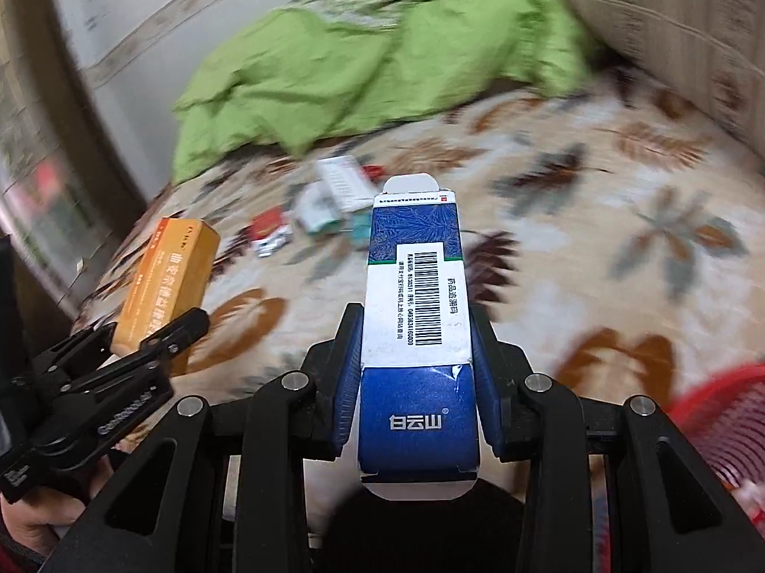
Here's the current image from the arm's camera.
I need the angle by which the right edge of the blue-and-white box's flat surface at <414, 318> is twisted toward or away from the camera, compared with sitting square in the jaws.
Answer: Toward the camera by 4°
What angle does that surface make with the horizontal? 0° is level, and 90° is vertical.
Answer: 17°
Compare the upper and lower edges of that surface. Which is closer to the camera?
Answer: The lower edge
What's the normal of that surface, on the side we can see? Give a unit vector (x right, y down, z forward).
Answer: [-0.13, -0.52, -0.84]
